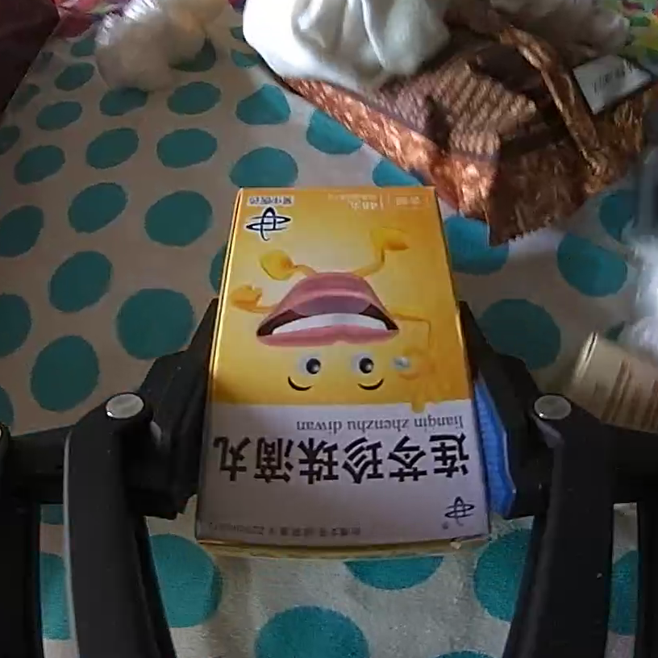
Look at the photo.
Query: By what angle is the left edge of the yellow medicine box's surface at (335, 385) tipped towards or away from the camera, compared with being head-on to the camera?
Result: Away by 2 degrees
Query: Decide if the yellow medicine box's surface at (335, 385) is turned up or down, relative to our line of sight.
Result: Up
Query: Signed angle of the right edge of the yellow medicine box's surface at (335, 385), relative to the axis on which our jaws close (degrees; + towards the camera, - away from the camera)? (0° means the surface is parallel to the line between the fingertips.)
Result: 2
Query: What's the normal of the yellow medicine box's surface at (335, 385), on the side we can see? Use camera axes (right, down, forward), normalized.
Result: [-0.04, -0.47, -0.88]
